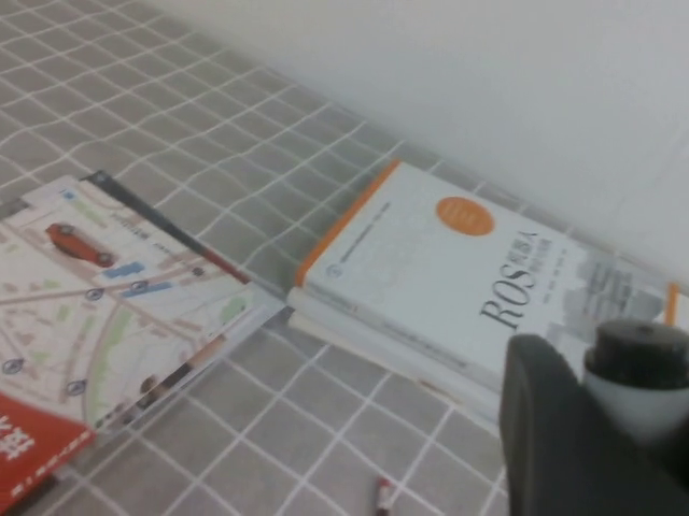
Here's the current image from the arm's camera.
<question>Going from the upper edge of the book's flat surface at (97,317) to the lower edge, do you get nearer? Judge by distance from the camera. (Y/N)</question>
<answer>Y</answer>
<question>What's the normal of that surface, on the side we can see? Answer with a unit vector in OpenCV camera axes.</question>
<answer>[0.20, -0.72, -0.66]</answer>
